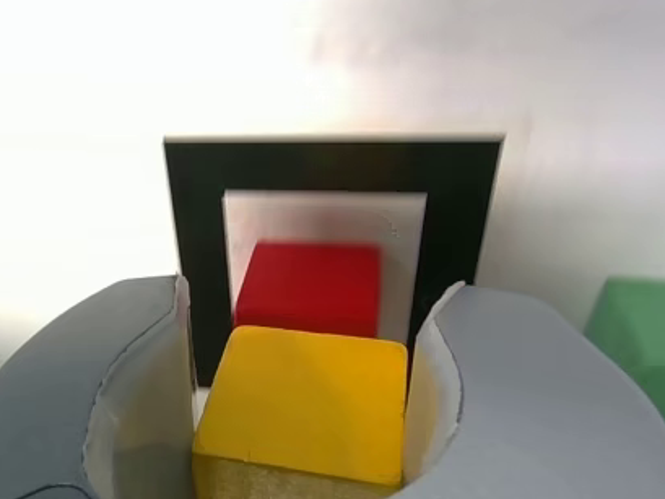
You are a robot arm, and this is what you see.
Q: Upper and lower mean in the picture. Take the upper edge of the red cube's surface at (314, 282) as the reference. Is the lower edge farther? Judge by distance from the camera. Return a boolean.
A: false
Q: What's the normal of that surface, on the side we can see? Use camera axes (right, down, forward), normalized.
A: x=0.03, y=-0.86, z=-0.52
